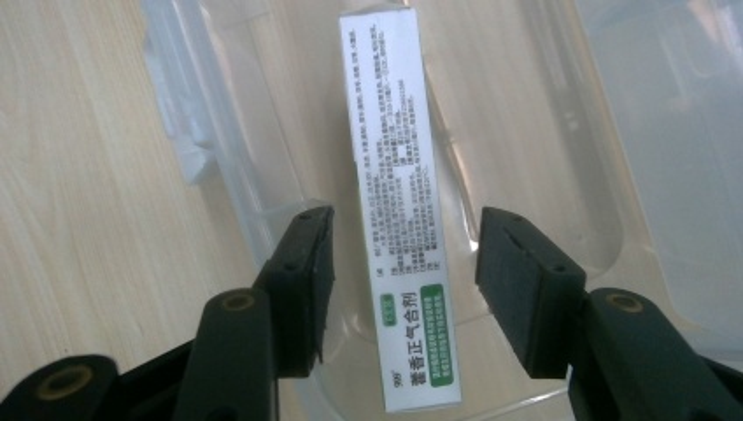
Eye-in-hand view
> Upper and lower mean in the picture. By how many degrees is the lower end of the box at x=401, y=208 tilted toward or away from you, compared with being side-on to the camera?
2° away from me
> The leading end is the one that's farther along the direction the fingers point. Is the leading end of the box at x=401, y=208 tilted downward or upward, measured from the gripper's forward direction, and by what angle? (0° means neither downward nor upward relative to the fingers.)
74° upward
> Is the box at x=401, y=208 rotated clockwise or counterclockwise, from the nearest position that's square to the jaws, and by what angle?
7° counterclockwise
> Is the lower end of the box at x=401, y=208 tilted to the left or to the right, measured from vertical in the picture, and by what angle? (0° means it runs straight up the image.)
6° to the right
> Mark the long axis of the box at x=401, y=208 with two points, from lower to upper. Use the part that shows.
x=423, y=408 and x=378, y=9
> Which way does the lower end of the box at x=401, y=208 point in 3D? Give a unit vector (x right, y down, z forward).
x=0.11, y=0.99, z=0.03
